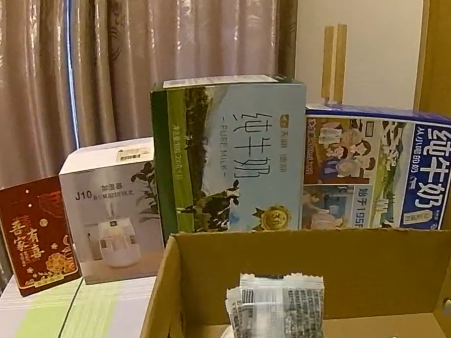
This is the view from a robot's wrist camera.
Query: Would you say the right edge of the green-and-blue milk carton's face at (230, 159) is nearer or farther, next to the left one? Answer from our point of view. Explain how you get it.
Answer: Normal (right, down, forward): x=0.15, y=0.32, z=-0.94
Result: farther
